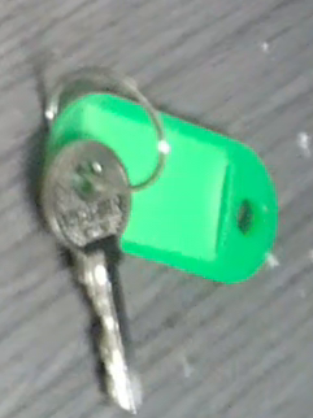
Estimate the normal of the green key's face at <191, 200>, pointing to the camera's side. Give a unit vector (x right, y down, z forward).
x=0.79, y=0.14, z=-0.59
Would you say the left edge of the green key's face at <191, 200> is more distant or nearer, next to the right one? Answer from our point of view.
Nearer
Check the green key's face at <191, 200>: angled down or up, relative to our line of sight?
Down
